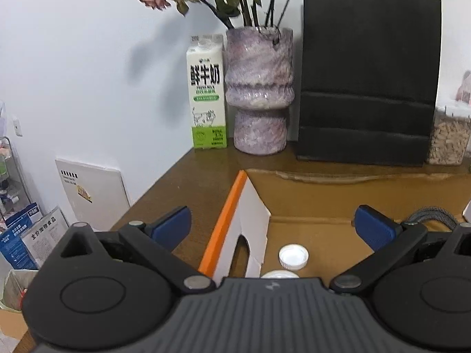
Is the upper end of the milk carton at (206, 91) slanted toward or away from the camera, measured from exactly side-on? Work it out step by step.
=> Ends: upper (203, 35); lower (211, 148)
Axis, lower to upper (right, down, forward): x=-0.07, y=-0.89, z=-0.46
Result: toward
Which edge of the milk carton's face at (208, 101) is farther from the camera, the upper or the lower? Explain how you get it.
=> Normal (right, down, forward): x=-0.04, y=0.47, z=-0.88
Result: lower
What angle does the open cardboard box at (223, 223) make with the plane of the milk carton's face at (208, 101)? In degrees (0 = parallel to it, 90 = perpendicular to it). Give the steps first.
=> Ends: upper (243, 170); lower (204, 275)
Axis, lower to upper (right, down, forward): x=0.22, y=-0.49, z=0.84
Other normal: x=-0.04, y=0.47, z=-0.88
Result: 80°
